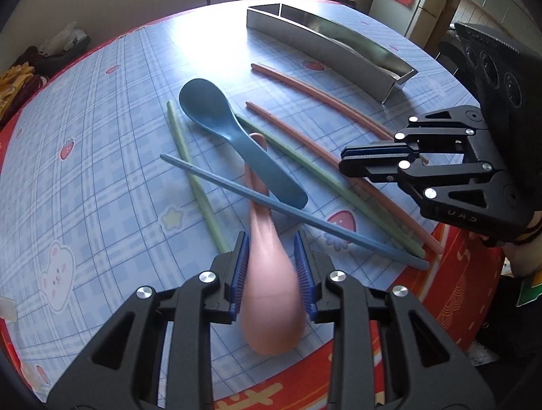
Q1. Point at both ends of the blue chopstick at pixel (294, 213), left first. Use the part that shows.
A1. (160, 154) and (428, 267)

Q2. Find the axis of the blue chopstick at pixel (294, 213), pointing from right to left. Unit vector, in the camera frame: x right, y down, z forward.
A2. x=-0.92, y=-0.39, z=0.04

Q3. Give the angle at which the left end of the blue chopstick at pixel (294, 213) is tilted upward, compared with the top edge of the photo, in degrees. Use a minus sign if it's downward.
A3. 23

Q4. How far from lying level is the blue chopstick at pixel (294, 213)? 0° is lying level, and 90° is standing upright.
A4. 2°.

